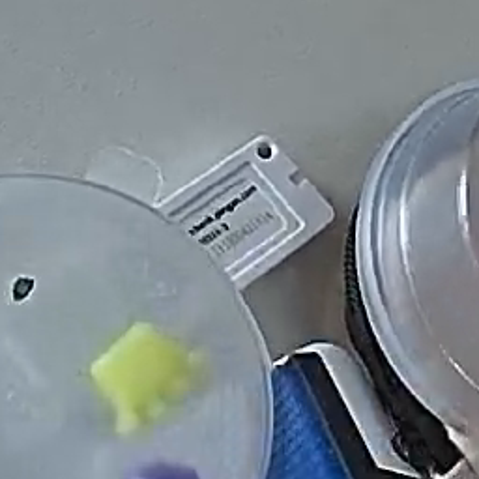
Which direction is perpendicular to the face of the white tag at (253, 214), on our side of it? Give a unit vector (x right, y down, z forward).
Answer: x=0.22, y=-0.40, z=-0.89
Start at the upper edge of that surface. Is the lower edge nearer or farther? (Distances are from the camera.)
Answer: Nearer
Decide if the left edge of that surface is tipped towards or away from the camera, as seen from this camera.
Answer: Towards the camera
